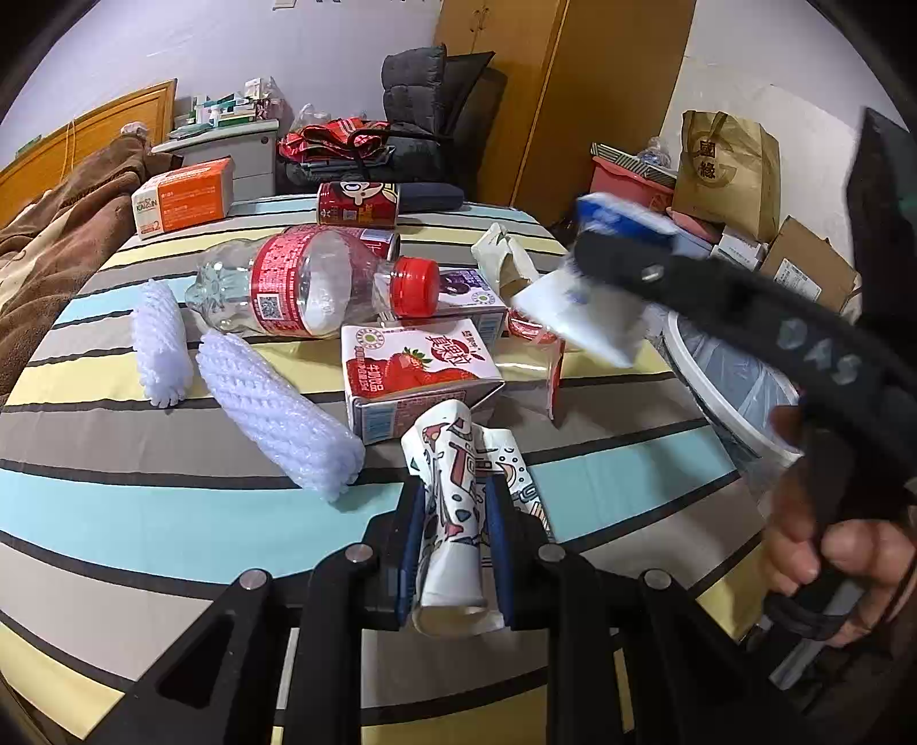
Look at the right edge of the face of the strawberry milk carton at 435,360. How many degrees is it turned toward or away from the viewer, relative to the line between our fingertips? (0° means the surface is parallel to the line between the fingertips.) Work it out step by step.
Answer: Normal (right, down, forward): [0.11, -0.72, -0.68]
Line between the fingertips: [1.00, 0.01, 0.03]
Result: away by 5°
